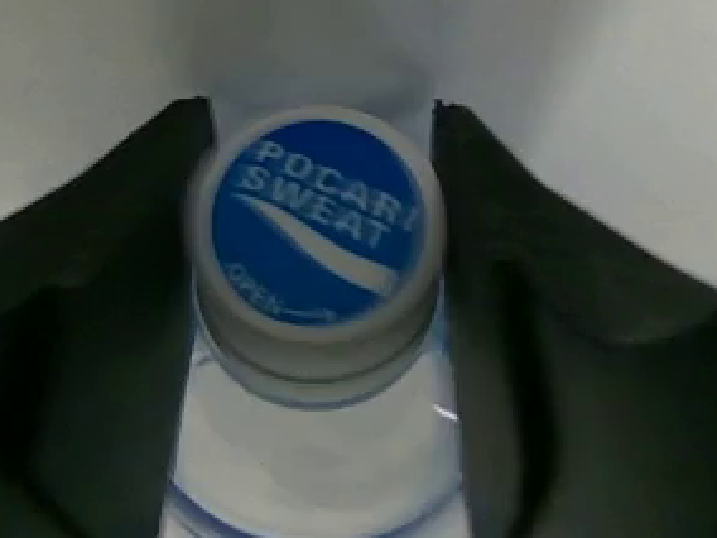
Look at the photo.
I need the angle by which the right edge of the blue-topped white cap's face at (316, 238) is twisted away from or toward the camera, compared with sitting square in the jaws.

Away by 3 degrees.

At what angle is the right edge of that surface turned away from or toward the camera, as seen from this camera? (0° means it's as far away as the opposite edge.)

Away by 1 degree.

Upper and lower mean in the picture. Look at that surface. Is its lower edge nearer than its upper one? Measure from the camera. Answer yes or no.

Yes.

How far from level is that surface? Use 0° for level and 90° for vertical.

89 degrees.

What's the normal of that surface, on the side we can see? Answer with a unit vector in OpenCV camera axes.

[0.05, -0.27, -0.96]

